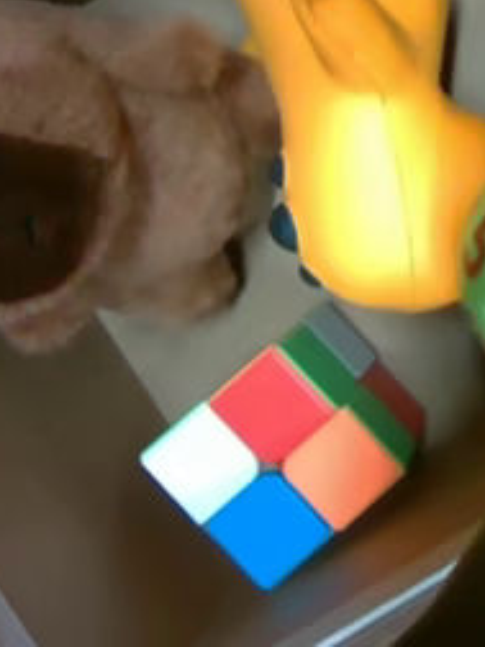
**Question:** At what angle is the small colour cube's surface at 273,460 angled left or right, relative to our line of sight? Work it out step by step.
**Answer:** Normal (right, down, forward): x=-0.34, y=0.13, z=-0.93
Result: 18° left

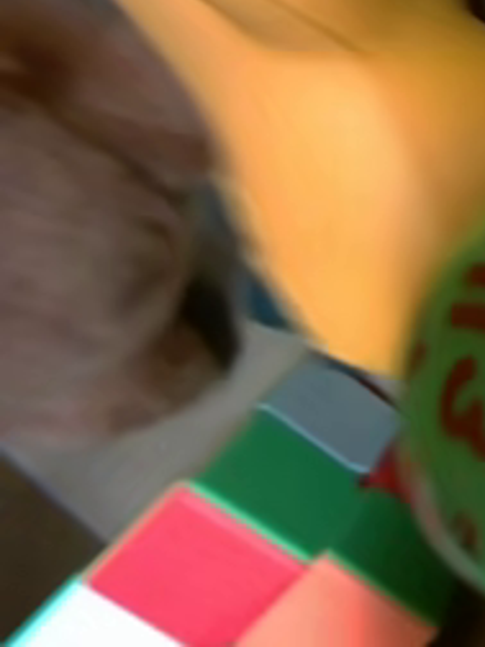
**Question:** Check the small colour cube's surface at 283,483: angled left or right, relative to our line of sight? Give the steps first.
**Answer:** Normal (right, down, forward): x=0.36, y=-0.71, z=-0.60
Result: Right

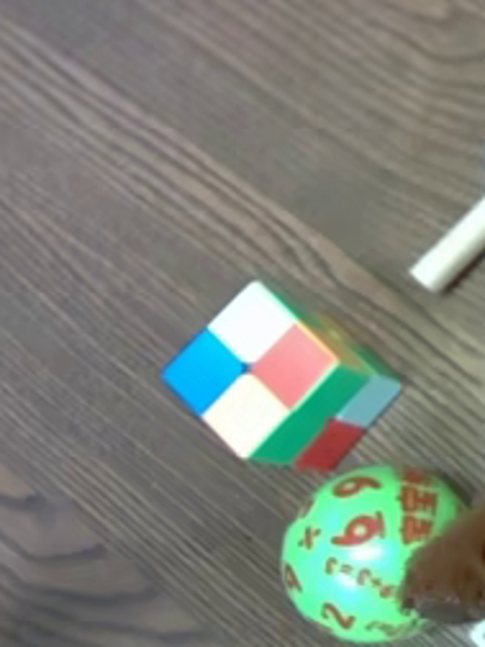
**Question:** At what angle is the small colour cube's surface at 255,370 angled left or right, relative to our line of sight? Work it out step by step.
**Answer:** Normal (right, down, forward): x=-0.57, y=-0.27, z=-0.77
Result: 36° left

